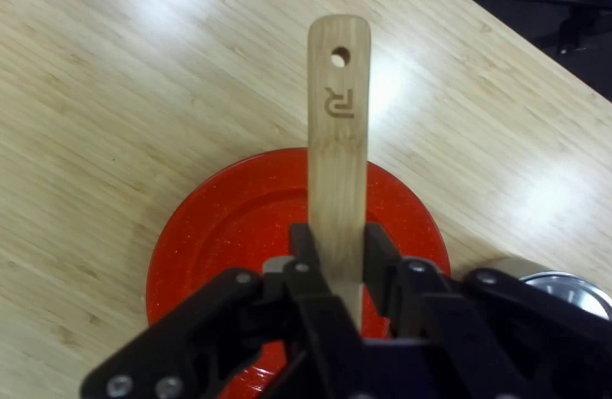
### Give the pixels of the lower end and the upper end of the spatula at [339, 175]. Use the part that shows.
[343, 330] and [336, 14]

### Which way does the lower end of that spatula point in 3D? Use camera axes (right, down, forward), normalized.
[0.03, 0.98, 0.17]

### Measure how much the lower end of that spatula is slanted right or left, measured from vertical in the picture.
1° right.

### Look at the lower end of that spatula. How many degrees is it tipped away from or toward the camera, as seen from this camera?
8° away.

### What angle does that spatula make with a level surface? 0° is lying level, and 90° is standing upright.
0°.

